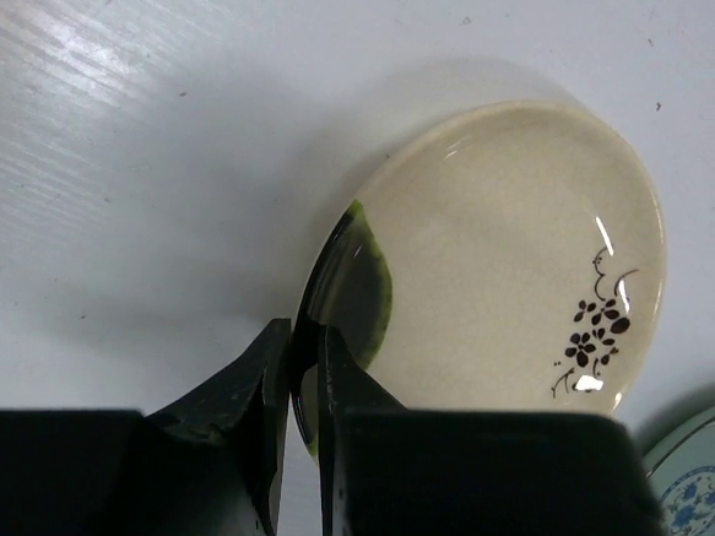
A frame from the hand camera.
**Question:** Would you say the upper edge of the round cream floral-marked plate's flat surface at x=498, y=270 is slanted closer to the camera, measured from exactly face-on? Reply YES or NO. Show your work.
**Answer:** Normal (right, down, forward): x=0.34, y=0.26, z=-0.90
Result: YES

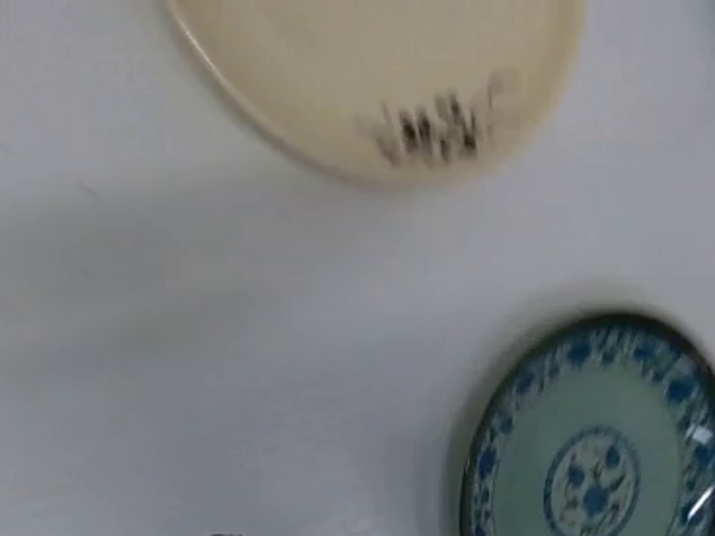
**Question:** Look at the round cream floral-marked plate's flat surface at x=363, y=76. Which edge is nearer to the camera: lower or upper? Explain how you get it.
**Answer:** Normal (right, down, forward): x=0.38, y=-0.08, z=-0.92
Result: Lower

